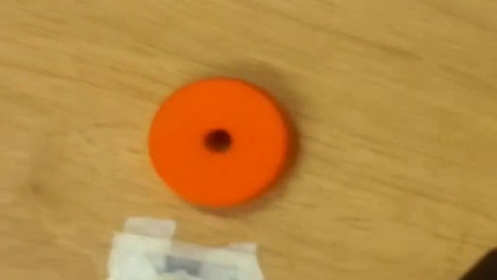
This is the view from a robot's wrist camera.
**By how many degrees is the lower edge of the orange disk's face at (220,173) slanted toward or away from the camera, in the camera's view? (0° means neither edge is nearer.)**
Away by 4 degrees

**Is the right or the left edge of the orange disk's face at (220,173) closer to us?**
Right

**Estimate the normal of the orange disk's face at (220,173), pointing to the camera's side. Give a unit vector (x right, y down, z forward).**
x=-0.25, y=0.02, z=-0.97

